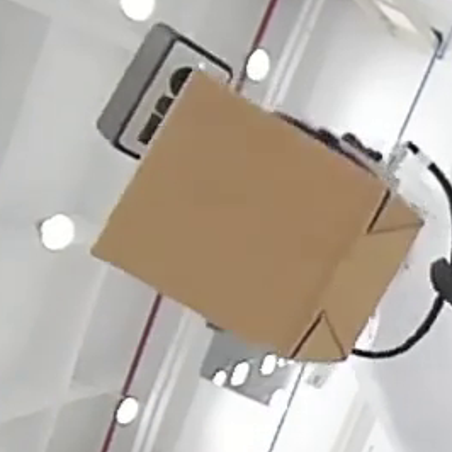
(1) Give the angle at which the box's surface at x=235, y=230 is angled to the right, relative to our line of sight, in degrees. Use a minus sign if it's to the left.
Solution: -19
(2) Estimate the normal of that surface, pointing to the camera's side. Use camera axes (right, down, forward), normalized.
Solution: (-0.34, -0.08, -0.94)
